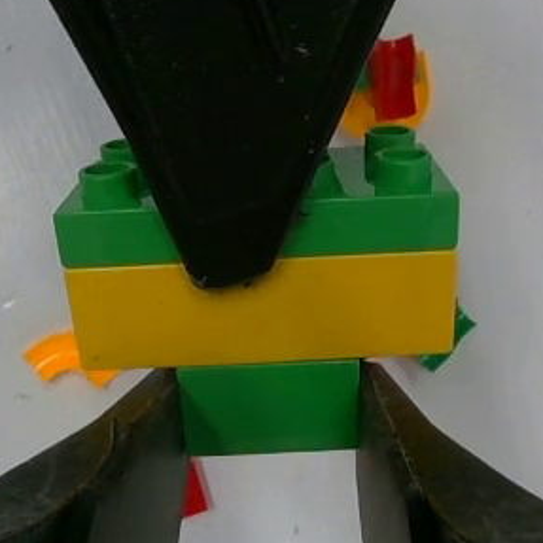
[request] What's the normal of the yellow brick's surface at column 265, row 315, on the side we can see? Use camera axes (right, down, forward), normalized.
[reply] x=0.01, y=0.42, z=-0.91
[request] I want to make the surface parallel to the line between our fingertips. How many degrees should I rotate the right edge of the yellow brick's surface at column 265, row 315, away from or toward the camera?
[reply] Turn it 3° toward the camera.
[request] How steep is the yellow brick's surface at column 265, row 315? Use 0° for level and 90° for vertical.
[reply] 25°.
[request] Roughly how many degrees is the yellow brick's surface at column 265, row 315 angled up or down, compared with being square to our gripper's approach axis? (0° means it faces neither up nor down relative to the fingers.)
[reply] 24° up.
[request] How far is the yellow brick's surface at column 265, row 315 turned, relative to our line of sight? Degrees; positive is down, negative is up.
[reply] 28
